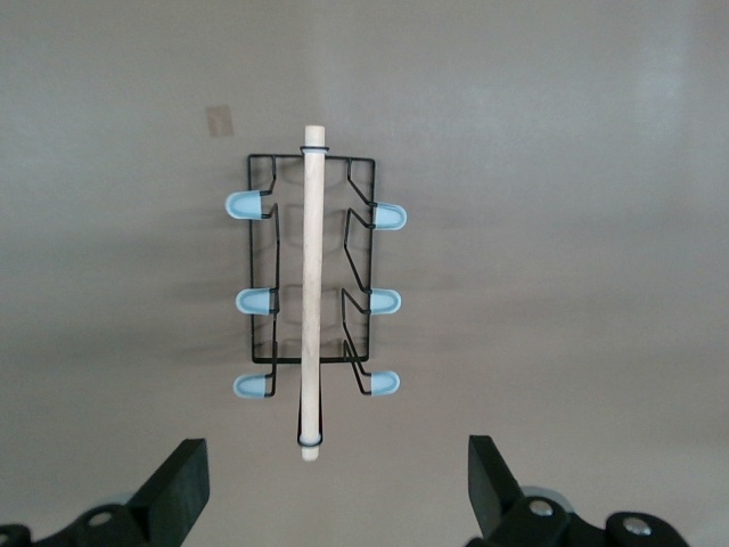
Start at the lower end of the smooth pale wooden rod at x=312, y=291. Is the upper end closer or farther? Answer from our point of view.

closer

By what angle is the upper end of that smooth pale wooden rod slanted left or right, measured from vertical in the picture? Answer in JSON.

{"direction": "right", "degrees": 1}

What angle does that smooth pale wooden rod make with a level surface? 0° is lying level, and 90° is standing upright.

0°

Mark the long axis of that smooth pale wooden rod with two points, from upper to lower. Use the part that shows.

x=316, y=125 and x=308, y=460

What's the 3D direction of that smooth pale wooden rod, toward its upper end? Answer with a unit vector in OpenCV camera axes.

[0.05, -0.98, -0.21]

